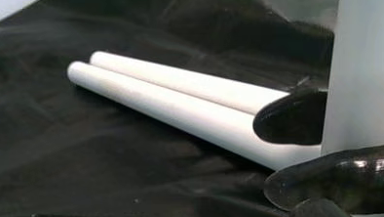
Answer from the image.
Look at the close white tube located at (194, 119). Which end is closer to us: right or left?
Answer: right
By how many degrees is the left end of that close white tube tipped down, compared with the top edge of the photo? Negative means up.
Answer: -24
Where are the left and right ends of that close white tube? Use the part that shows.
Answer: (70, 63) and (311, 171)
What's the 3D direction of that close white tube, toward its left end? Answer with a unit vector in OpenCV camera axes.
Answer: (-0.71, -0.29, 0.65)
